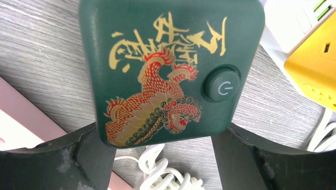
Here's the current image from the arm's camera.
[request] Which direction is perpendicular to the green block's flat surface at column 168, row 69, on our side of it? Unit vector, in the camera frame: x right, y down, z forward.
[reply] [0.20, 0.53, -0.82]
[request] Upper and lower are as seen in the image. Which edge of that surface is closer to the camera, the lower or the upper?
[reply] Upper.
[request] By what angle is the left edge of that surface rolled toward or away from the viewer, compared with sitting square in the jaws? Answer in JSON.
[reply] {"direction": "toward", "degrees": 12}
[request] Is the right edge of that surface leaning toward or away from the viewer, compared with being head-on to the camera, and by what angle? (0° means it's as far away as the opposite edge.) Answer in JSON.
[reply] {"direction": "away", "degrees": 13}
